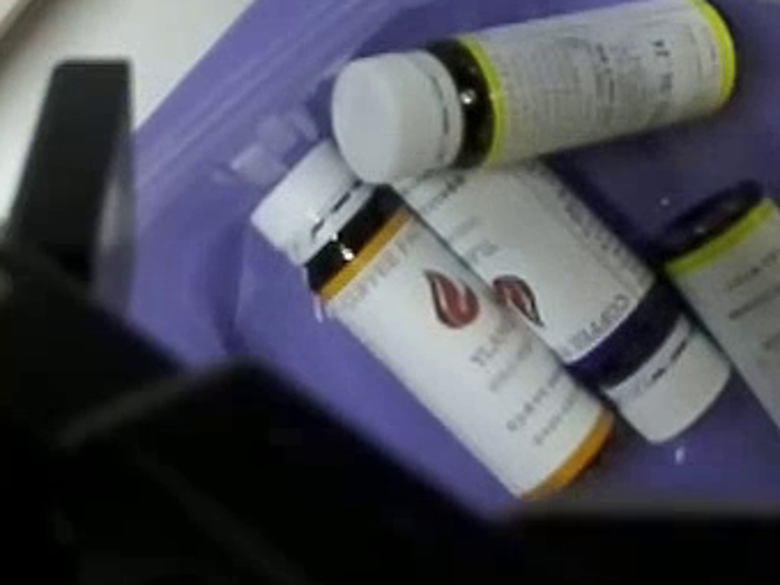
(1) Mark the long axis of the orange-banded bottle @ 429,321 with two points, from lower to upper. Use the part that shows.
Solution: 580,475 and 286,175
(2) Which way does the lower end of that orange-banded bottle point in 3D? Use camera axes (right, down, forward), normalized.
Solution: (0.71, 0.71, 0.05)
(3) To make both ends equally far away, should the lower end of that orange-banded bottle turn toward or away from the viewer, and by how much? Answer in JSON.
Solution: {"turn": "toward", "degrees": 4}
